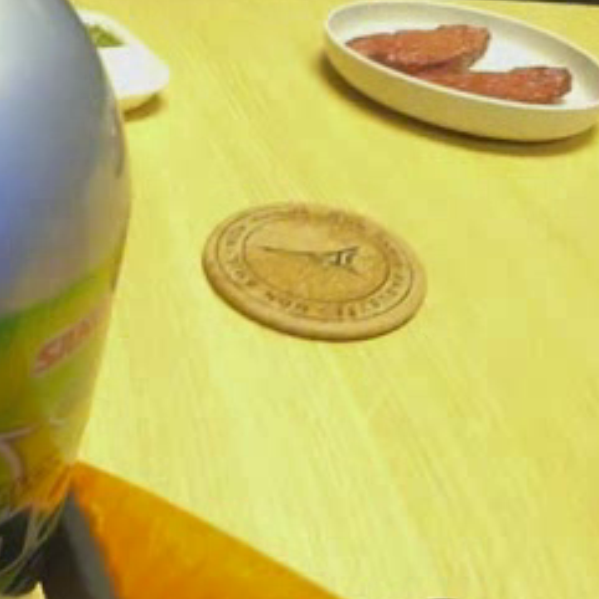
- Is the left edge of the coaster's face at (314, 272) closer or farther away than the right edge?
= Closer
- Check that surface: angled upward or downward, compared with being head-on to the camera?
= Upward
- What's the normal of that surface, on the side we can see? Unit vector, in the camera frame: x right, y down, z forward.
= (0.21, -0.77, -0.60)
